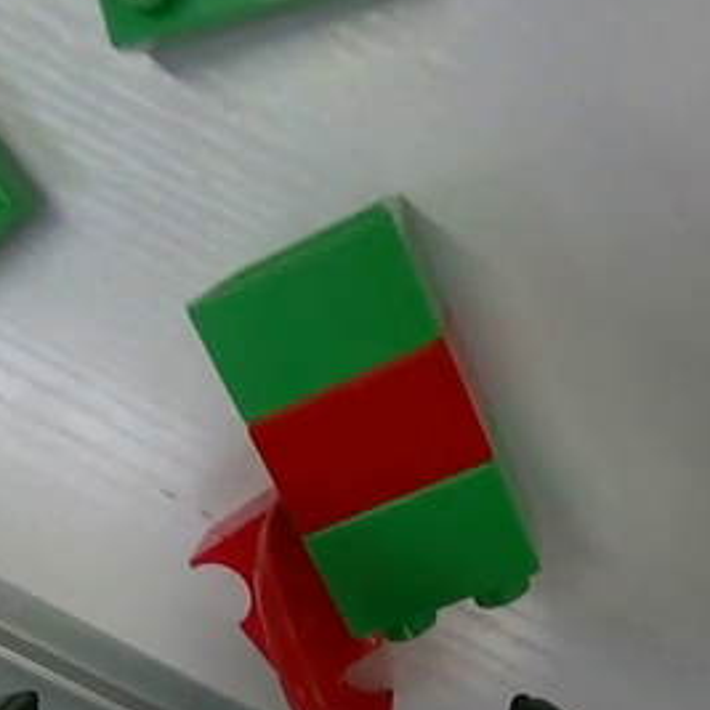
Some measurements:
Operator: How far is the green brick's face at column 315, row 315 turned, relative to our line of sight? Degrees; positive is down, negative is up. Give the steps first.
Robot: Normal (right, down, forward): (-0.10, 0.18, -0.98)
Result: 8
